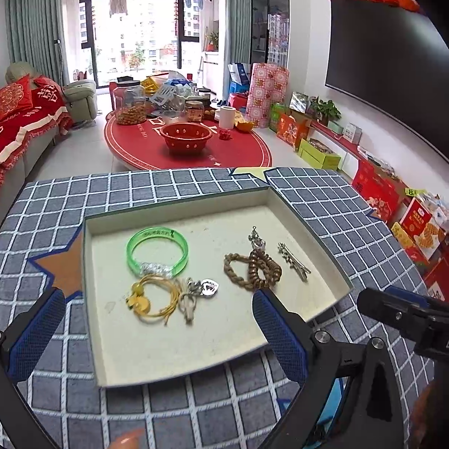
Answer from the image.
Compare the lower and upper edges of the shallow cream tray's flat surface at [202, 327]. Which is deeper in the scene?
The upper edge.
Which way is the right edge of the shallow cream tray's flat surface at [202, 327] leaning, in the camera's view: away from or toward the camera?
Away.
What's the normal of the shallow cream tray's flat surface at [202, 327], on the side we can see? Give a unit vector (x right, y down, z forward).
[0.18, -0.72, -0.67]
